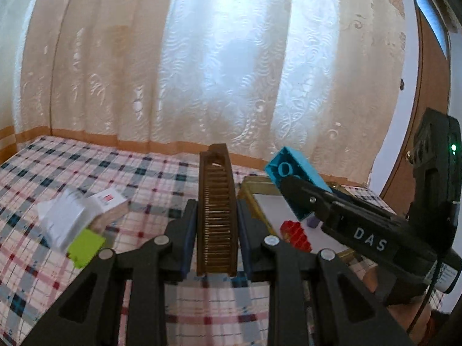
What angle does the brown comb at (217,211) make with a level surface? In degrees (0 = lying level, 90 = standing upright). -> 24 degrees
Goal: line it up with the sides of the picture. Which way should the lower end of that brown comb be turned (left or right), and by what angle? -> Turn it 2 degrees left
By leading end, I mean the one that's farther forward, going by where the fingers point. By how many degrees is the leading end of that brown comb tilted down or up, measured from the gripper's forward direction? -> 35 degrees up
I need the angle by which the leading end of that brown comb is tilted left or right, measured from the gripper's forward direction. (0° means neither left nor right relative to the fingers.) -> 2 degrees left
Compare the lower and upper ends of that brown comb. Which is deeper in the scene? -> The upper end
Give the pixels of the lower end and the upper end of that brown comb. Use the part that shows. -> (220,277) and (214,144)
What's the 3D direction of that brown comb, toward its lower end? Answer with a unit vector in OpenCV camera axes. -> [0.08, 0.82, -0.57]
